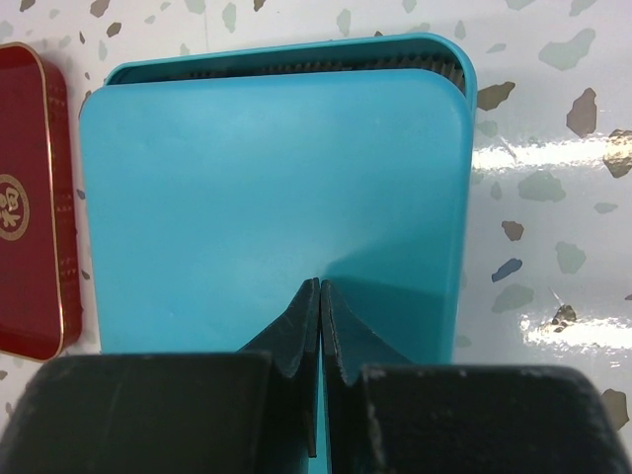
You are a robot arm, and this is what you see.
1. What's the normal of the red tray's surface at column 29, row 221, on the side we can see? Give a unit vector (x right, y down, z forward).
[-0.39, 0.10, -0.92]
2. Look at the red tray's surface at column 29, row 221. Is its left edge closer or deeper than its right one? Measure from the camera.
Deeper
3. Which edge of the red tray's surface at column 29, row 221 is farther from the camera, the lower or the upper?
Lower
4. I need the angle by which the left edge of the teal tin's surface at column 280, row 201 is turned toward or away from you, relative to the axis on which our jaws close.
21° away
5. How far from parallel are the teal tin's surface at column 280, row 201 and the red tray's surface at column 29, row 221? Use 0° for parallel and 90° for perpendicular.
3°
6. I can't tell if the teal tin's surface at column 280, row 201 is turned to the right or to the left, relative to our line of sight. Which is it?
Left
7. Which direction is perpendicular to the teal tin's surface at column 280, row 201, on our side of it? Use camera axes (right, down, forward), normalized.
[-0.37, 0.14, -0.92]
